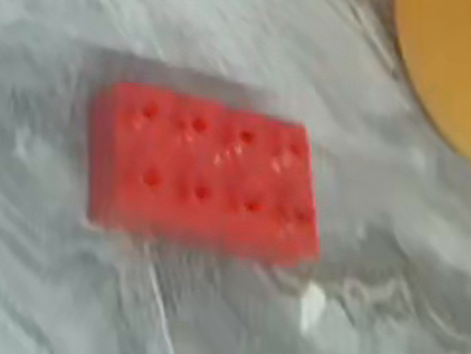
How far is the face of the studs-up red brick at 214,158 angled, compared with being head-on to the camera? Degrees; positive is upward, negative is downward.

12

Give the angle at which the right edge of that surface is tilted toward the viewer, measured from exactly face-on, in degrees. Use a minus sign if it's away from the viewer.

-30

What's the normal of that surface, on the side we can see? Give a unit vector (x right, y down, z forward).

[0.51, -0.17, -0.84]

